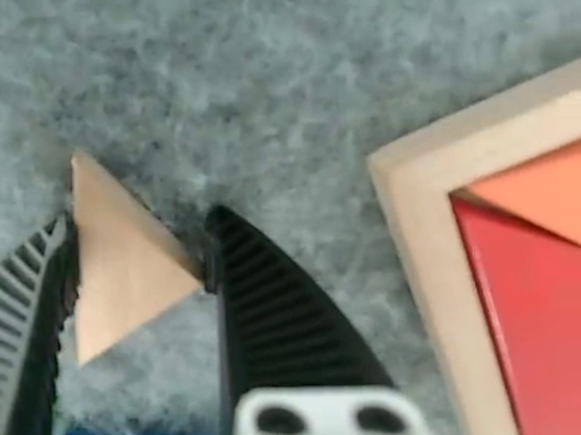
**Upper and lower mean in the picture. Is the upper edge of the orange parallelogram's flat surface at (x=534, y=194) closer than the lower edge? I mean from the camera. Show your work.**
Normal (right, down, forward): (0.23, 0.52, -0.82)
Result: yes

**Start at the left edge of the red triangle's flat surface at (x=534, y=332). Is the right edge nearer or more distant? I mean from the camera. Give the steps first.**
Normal (right, down, forward): (0.26, 0.51, -0.82)
Result: more distant

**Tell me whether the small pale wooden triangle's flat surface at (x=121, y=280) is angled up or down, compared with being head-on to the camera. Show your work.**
Normal (right, down, forward): (0.09, 0.45, -0.89)
Result: down

